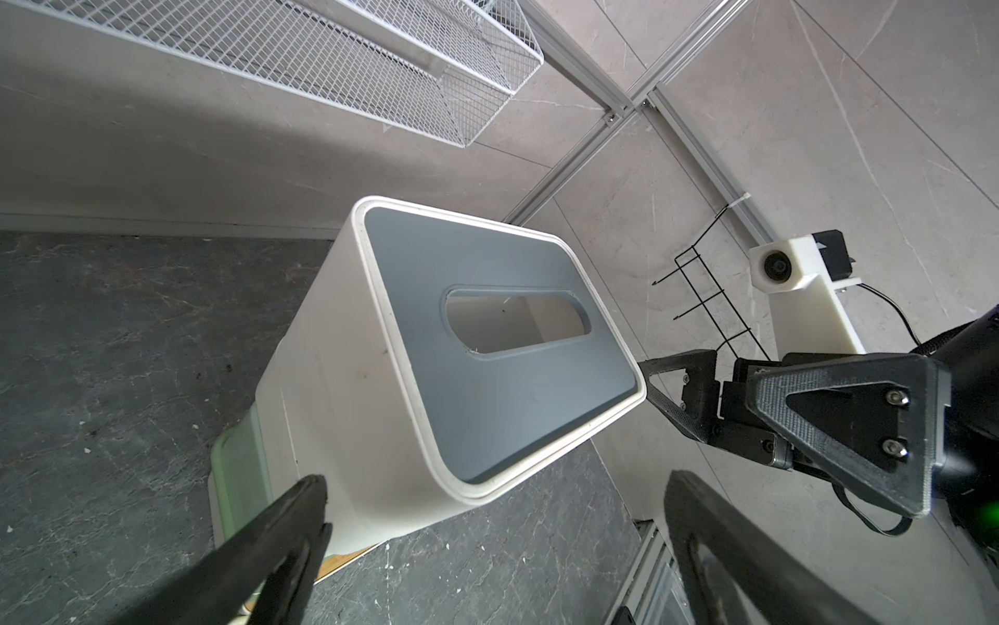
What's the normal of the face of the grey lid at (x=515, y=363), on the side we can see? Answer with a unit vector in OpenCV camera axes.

[0.63, -0.52, -0.57]

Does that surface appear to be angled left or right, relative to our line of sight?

right

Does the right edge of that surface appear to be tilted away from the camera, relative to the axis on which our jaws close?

yes

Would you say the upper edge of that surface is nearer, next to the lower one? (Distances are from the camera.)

no

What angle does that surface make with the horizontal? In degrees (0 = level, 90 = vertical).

2 deg

